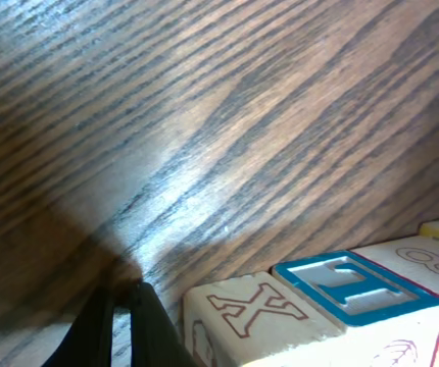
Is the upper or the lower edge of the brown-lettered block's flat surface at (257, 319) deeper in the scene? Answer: upper
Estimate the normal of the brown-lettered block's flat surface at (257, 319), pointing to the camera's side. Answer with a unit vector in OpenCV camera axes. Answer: (0.03, -0.94, -0.34)
